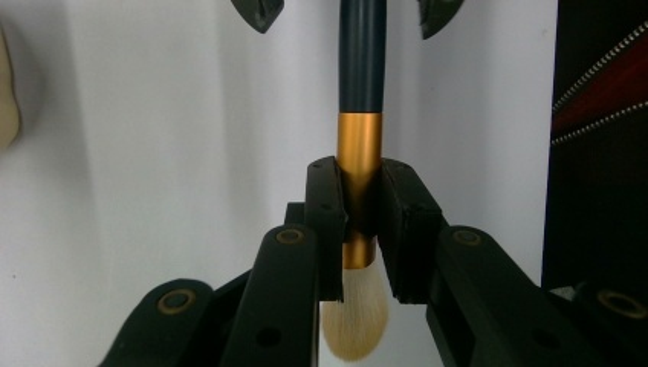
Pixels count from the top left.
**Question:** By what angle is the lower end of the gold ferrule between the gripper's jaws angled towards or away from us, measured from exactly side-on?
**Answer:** 32° away from us.

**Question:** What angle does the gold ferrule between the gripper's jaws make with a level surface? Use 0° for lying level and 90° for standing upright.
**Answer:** 18°.

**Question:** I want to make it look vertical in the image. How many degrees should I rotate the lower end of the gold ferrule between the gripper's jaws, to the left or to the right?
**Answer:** Turn it 1° to the left.

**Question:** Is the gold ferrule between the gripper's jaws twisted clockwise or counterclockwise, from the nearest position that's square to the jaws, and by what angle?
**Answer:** 4° counterclockwise.

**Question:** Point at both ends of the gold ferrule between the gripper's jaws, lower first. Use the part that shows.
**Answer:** 361,268 and 359,113

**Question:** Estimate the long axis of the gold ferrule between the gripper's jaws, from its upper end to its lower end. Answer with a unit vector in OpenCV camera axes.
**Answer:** [0.07, 0.88, 0.48]

